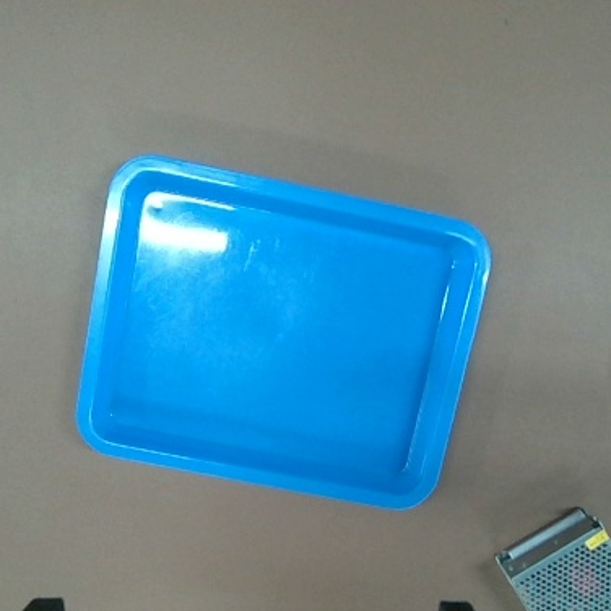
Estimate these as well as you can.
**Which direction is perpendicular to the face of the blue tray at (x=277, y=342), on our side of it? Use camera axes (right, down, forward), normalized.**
[0.06, 0.02, -1.00]

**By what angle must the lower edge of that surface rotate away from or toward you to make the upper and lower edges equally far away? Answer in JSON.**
{"turn": "toward", "degrees": 5}

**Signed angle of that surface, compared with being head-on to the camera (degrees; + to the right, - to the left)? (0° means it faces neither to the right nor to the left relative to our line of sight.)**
1

